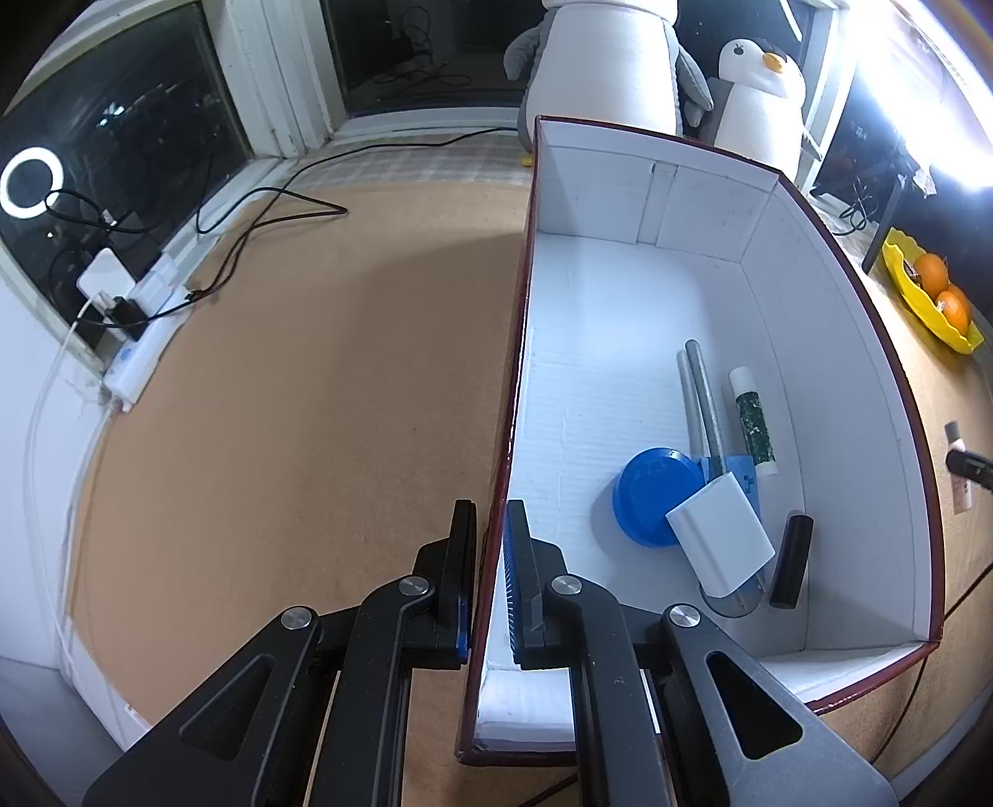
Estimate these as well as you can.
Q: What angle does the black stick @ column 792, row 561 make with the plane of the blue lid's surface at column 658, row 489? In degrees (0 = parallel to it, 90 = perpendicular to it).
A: 1 deg
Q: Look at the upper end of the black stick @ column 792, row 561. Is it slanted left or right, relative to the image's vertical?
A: right
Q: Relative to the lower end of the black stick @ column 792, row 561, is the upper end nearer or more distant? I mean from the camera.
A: more distant
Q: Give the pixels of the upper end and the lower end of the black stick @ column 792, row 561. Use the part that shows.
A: column 802, row 514 and column 779, row 608
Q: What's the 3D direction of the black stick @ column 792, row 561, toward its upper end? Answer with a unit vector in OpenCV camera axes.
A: (0.50, -0.75, 0.42)
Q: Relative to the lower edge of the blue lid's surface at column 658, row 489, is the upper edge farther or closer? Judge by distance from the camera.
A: farther
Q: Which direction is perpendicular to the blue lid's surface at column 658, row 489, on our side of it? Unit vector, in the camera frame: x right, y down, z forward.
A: (0.02, -0.46, -0.89)
